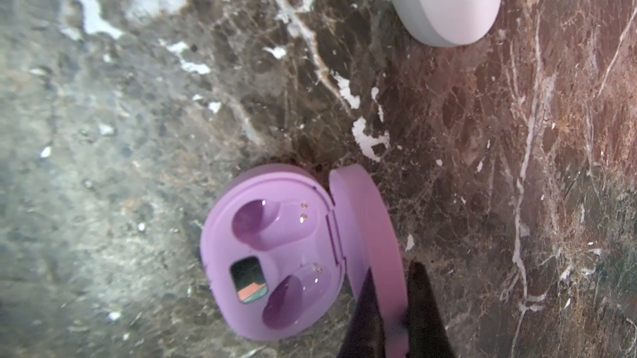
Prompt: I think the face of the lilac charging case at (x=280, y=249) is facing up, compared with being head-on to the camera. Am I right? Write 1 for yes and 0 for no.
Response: 0

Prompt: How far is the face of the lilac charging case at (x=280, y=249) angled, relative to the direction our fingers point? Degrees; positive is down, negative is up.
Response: -16

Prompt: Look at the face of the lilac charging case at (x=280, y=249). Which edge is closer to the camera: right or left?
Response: left

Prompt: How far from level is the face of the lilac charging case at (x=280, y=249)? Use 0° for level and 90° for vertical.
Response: 2 degrees

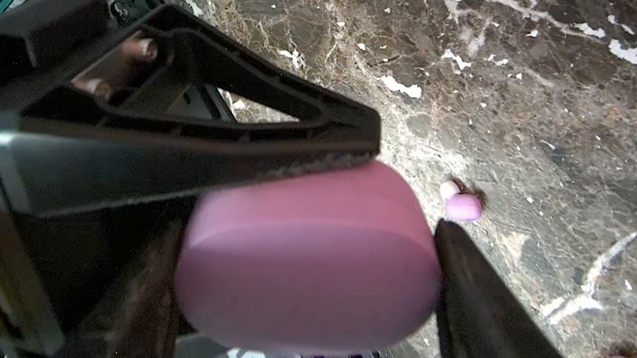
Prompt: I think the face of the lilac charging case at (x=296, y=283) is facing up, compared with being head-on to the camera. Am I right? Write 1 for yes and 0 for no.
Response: 0

